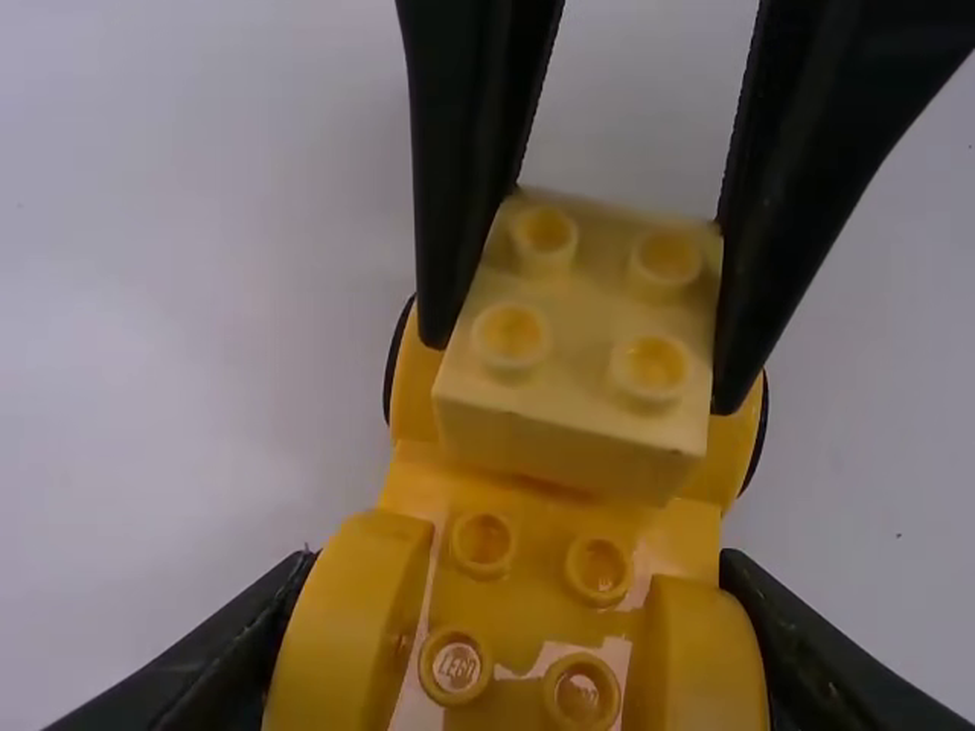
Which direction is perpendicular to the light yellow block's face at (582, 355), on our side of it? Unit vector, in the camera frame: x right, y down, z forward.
x=0.00, y=-0.47, z=-0.89
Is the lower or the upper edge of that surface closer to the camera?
the lower edge
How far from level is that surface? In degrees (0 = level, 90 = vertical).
4 degrees
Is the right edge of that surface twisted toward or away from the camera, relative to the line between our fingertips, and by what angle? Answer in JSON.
{"direction": "away", "degrees": 2}
